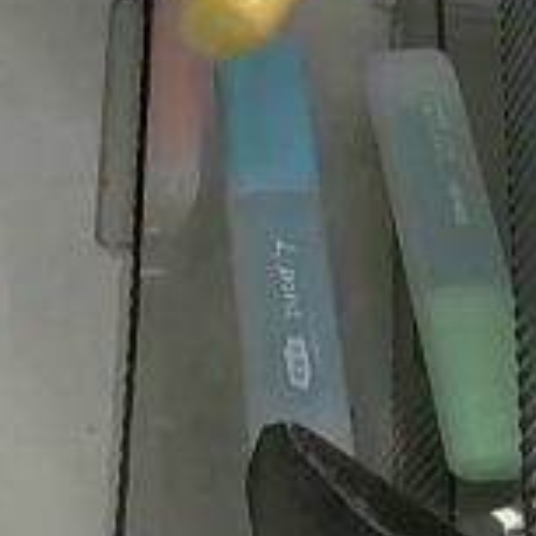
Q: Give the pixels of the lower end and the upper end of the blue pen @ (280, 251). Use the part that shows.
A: (302, 454) and (257, 46)
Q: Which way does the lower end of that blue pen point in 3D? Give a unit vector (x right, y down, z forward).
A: [0.10, 0.91, -0.40]
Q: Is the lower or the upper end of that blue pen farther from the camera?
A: the upper end
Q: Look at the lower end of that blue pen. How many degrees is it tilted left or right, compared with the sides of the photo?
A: 6° right
